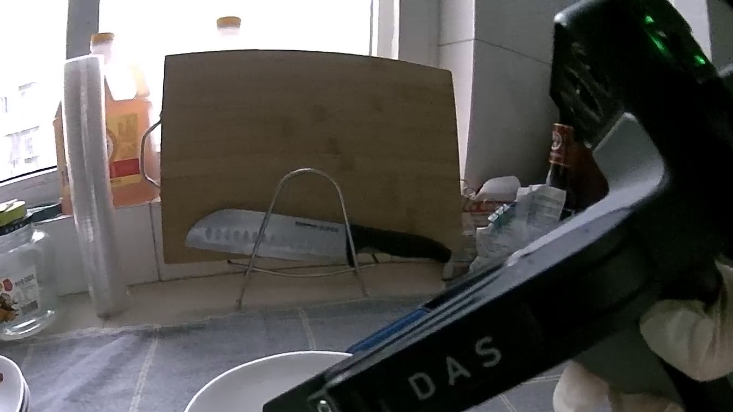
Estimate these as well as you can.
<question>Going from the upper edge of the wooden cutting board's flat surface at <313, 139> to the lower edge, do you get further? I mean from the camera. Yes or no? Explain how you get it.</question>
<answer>Normal (right, down, forward): (0.32, -0.10, -0.94)
Result: No</answer>
